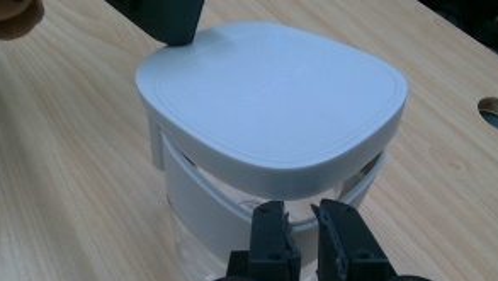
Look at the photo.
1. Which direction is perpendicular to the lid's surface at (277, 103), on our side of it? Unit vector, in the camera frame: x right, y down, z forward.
(-0.07, -0.76, -0.64)
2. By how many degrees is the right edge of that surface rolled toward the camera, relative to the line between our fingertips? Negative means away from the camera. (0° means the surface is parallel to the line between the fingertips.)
2
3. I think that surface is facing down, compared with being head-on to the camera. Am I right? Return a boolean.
false
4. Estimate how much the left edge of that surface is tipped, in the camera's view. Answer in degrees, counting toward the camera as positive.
-1
